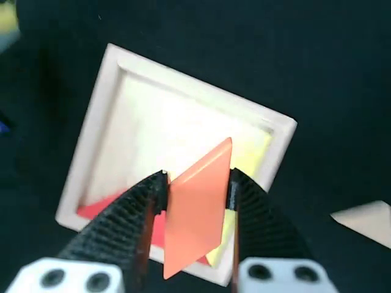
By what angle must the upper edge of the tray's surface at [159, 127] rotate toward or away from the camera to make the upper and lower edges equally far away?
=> turn it 7° away from the camera
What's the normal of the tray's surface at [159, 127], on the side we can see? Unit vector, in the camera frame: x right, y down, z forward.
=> (-0.01, 0.19, -0.98)
